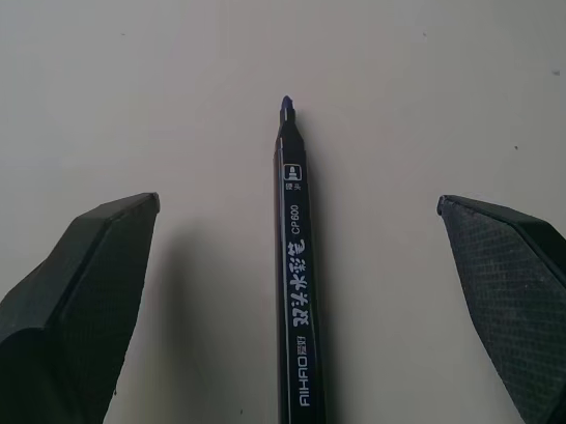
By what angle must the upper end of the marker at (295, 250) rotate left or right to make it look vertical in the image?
Turn it 3 degrees right

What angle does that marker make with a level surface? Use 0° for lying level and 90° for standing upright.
0 degrees

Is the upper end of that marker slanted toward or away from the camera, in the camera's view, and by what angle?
22 degrees away

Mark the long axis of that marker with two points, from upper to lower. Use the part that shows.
(286, 96) and (305, 423)

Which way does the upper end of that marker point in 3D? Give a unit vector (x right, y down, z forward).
(-0.04, -0.91, 0.41)

